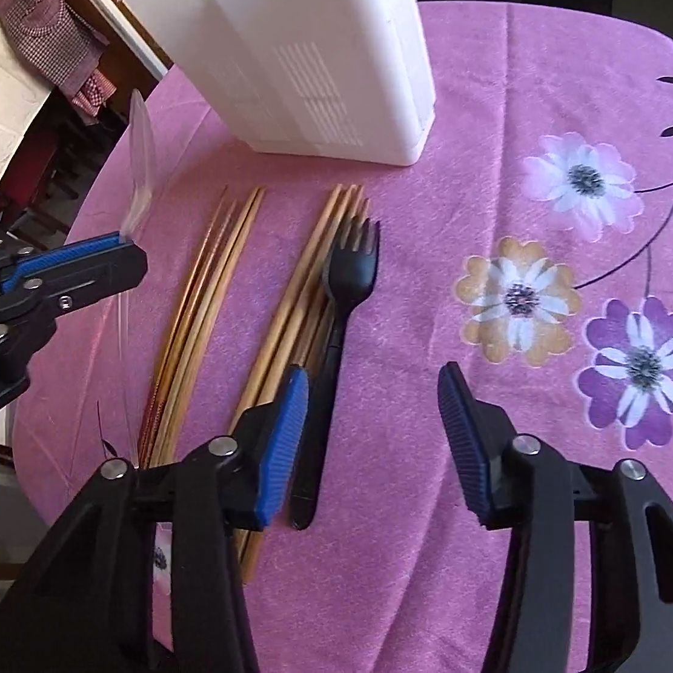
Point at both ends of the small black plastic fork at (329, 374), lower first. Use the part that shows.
(297, 529) and (363, 217)
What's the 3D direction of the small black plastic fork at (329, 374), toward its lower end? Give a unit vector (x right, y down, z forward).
(-0.21, 0.98, -0.06)
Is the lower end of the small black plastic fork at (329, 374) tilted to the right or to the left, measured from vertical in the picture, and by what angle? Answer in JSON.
{"direction": "left", "degrees": 12}
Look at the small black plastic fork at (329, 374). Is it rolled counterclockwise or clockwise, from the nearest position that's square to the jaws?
CW
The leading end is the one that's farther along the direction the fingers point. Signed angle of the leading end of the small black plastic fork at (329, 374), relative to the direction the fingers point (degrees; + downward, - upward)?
-63
